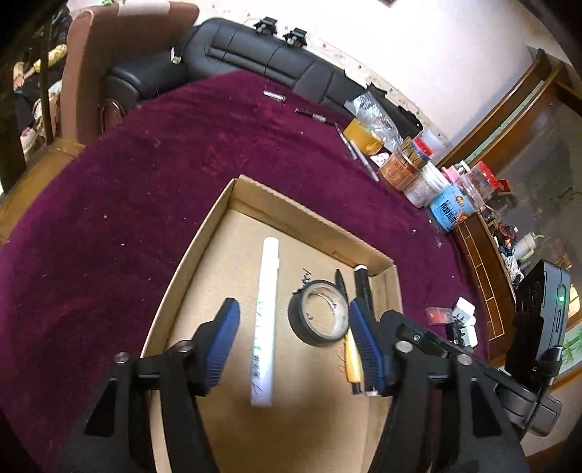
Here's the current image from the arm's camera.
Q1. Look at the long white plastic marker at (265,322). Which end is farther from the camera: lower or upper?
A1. Upper

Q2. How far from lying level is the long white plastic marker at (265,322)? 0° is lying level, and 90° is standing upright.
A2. 2°

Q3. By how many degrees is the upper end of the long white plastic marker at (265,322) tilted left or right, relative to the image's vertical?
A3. Right by 4°

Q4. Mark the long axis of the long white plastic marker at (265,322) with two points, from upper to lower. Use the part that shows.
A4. (272,236) and (260,407)

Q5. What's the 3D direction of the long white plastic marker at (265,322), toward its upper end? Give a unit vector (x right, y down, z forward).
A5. (0.02, -0.77, 0.64)

